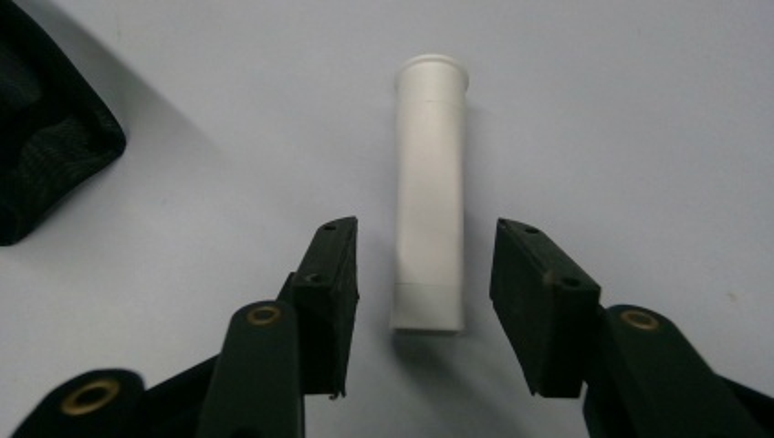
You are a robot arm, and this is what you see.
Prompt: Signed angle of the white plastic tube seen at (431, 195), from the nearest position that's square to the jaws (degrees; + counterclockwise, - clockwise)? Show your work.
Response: Ends: upper (432, 55); lower (430, 330)
Axis, lower to upper (right, down, forward): x=0.05, y=-0.94, z=0.35
Fingers: x=-0.01, y=-0.31, z=0.95
Result: -3

